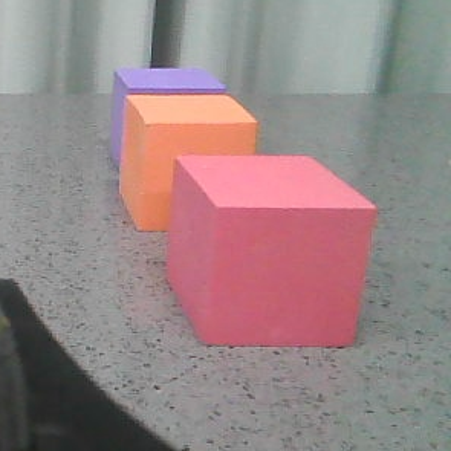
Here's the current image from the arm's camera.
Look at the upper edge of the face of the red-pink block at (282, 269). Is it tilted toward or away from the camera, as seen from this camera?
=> Toward the camera.
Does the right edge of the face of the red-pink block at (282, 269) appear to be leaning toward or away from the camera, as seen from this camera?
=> Away from the camera.
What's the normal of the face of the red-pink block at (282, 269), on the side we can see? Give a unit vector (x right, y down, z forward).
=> [0.28, 0.40, -0.87]
